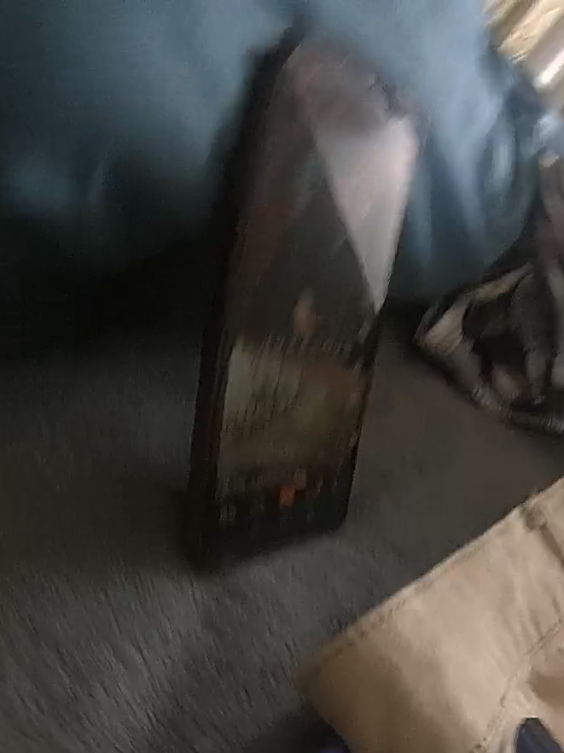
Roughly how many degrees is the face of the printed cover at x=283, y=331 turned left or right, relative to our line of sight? 42 deg right
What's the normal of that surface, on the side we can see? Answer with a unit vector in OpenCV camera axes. [0.65, 0.21, -0.73]
